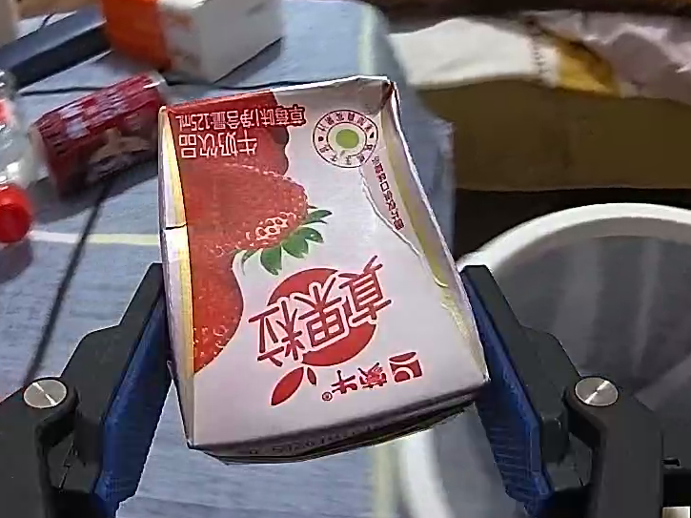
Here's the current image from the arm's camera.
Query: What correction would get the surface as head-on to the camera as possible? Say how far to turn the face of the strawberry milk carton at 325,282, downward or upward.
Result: turn it 23 degrees downward
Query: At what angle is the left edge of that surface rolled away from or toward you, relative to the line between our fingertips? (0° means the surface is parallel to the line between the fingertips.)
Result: 3 degrees away from me
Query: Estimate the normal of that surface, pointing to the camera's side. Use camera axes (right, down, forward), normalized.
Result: (0.00, -0.42, -0.91)
